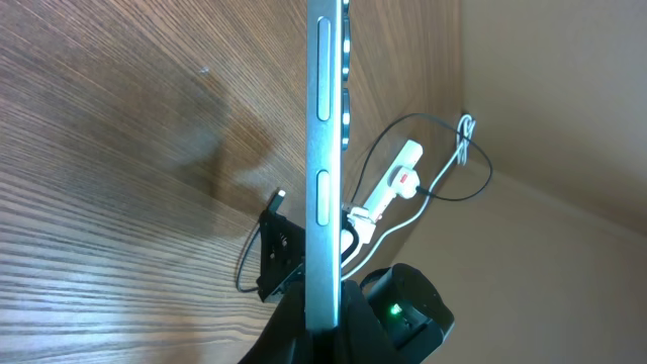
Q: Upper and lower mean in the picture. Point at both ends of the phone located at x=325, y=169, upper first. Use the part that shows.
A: x=328, y=0 and x=322, y=333
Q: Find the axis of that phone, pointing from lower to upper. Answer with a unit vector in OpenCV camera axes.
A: x=0.02, y=-1.00, z=-0.04
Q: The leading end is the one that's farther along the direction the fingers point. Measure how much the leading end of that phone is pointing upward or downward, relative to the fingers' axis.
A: Up by 67 degrees.
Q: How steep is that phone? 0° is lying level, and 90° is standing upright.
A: 25 degrees.
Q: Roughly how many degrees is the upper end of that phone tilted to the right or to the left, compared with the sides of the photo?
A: Right by 1 degree.
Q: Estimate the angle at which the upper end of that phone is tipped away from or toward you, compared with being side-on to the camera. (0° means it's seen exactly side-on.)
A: Toward by 1 degree.
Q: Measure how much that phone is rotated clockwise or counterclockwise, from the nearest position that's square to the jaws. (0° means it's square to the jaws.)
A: 0 degrees.
